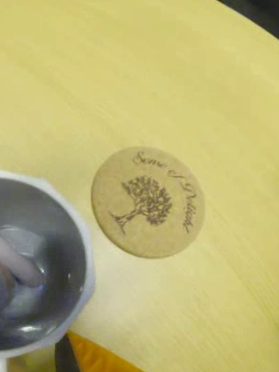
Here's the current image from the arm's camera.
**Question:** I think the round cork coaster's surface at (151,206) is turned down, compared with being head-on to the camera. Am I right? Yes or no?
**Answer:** no

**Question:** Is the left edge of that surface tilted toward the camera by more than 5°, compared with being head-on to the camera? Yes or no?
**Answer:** yes

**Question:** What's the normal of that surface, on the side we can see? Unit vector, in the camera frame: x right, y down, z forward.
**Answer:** x=0.30, y=-0.38, z=-0.88

